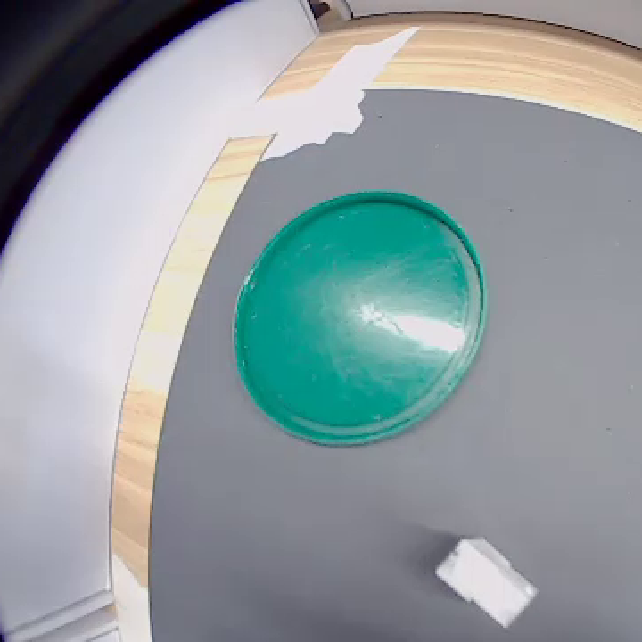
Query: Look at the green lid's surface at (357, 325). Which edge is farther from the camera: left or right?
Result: The left edge.
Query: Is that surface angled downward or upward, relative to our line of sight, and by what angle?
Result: 15° upward.
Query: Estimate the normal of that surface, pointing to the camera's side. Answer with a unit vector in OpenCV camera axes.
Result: [-0.35, -0.26, -0.90]
